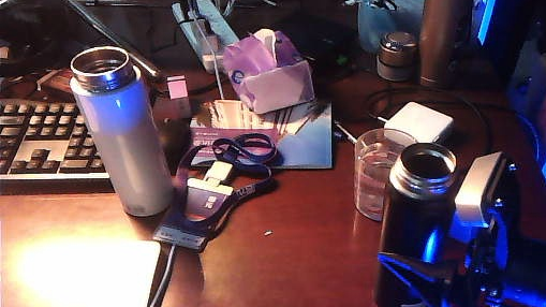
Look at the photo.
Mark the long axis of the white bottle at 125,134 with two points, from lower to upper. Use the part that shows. 153,215 and 94,47
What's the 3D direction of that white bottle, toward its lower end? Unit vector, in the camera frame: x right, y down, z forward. [0.07, 0.78, 0.62]
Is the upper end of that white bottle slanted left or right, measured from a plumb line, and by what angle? 1° right
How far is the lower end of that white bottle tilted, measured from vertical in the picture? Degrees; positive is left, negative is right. -19
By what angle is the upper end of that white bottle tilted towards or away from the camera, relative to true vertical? 2° away from the camera
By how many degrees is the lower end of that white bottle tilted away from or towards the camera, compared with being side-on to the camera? 34° away from the camera
